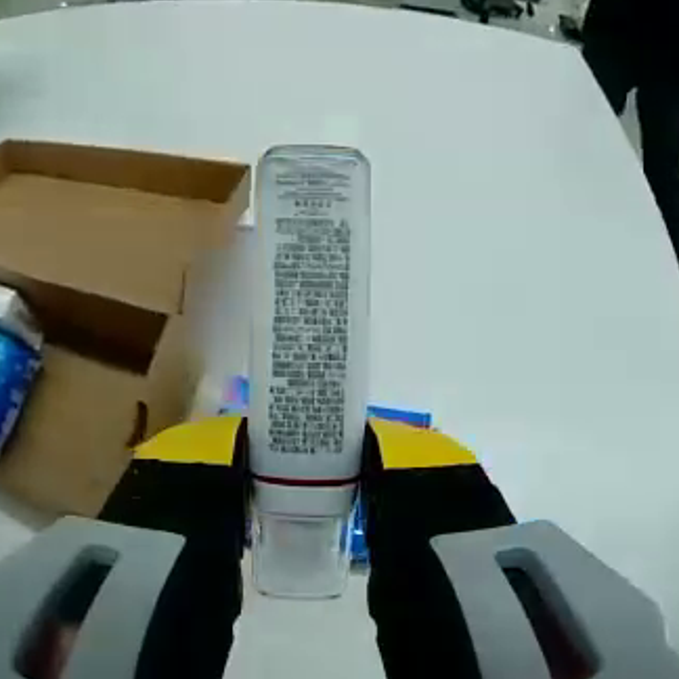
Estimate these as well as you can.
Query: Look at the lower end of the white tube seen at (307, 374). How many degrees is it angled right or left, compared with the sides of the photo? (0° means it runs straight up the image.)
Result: 2° left
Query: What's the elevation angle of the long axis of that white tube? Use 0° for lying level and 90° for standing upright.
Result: 34°
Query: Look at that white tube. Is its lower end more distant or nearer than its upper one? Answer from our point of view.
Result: more distant
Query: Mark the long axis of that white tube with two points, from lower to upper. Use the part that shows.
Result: (298, 597) and (312, 147)
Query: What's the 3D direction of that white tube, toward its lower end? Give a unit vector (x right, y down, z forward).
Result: [-0.03, 0.99, 0.13]
